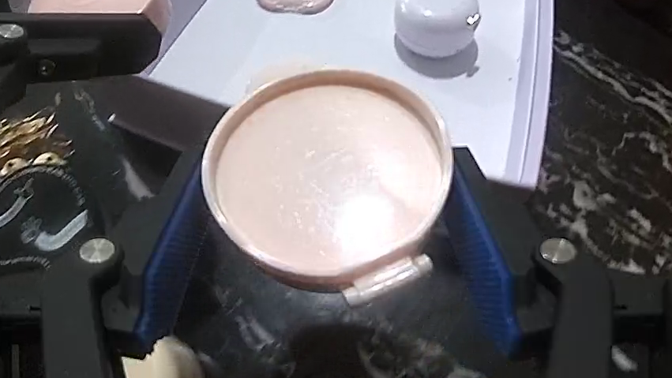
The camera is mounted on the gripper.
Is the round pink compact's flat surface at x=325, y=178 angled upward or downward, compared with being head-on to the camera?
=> up
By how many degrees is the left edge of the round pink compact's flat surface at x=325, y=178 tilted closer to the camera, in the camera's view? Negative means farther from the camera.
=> -5
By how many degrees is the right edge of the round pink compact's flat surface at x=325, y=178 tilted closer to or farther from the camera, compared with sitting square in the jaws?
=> 5 degrees closer
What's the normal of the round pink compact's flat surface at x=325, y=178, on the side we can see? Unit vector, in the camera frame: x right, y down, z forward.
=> (-0.06, -0.47, -0.88)
